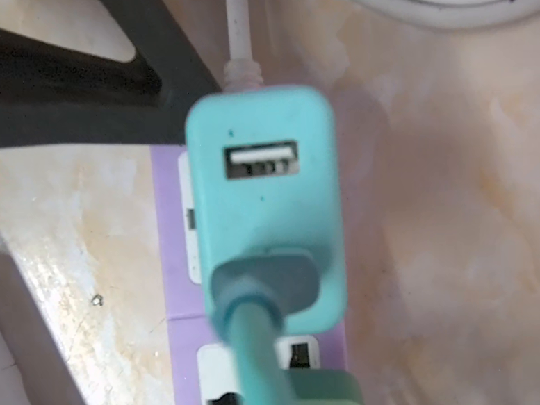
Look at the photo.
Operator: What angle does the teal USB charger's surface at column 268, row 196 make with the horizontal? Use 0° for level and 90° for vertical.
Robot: 1 deg
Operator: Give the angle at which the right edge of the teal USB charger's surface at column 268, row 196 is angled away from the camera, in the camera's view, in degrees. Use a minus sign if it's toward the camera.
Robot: -4
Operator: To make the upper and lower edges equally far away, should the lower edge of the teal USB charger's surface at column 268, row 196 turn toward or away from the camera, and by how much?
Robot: Turn it away from the camera by 5 deg
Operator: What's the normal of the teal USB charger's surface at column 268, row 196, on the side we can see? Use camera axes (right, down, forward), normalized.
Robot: (-0.07, -0.07, -1.00)
